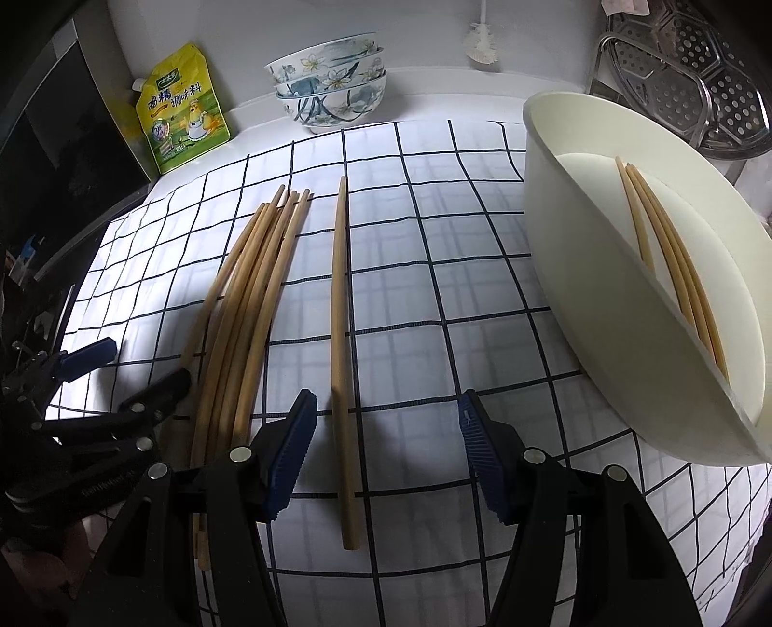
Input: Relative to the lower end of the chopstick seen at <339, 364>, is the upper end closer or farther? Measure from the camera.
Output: farther
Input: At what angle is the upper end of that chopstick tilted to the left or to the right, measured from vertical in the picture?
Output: to the left by 1°
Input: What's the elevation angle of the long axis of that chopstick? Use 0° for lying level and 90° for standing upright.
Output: 0°
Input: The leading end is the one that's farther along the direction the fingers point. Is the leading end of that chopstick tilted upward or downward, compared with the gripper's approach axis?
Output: upward
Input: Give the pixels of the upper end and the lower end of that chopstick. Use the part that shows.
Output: <341, 176> and <351, 550>
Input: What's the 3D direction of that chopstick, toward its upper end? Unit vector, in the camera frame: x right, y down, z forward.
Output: [-0.08, -0.86, 0.50]
